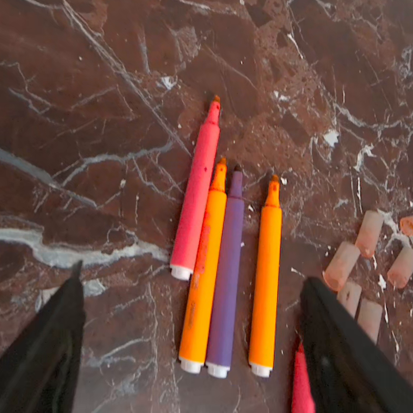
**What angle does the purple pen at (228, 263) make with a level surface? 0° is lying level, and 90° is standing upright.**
1°

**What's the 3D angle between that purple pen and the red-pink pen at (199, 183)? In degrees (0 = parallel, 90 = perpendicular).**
4°

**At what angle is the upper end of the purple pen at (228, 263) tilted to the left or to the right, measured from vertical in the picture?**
right by 6°

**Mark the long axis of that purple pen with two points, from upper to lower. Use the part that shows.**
(238, 169) and (217, 377)

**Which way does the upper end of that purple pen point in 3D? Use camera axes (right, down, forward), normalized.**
[0.15, -0.96, 0.22]

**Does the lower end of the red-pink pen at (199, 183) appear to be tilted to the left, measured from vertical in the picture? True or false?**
true

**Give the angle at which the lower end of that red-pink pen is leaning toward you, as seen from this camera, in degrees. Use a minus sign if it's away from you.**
17

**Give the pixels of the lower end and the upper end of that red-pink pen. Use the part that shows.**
(178, 279) and (217, 96)

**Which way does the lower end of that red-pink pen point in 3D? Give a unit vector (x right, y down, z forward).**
[-0.21, 0.95, -0.23]

